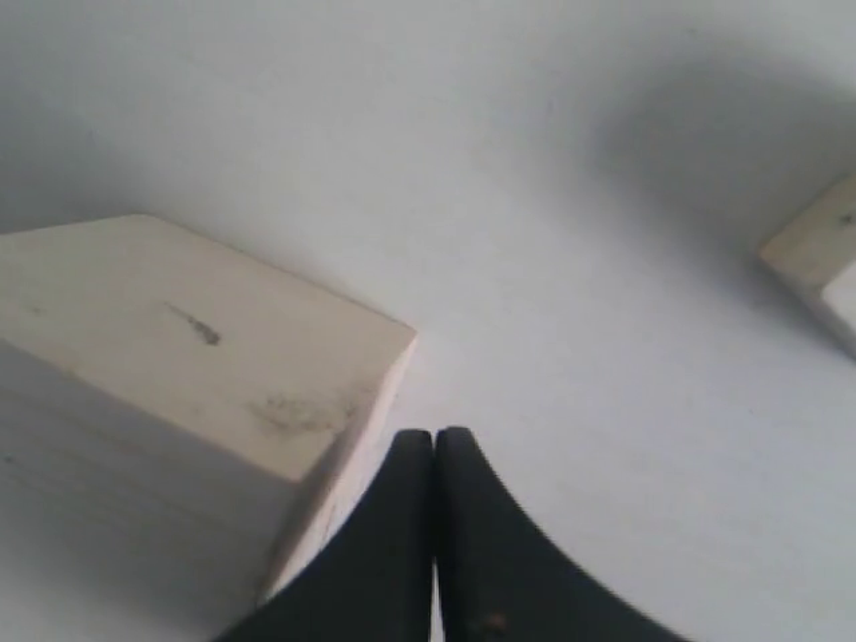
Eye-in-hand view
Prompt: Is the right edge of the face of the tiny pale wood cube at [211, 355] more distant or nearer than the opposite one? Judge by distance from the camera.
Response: More distant.

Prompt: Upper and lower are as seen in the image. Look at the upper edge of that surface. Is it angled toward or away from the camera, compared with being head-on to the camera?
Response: Away from the camera.

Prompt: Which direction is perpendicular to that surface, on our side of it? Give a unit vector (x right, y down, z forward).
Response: (0.36, -0.87, -0.32)

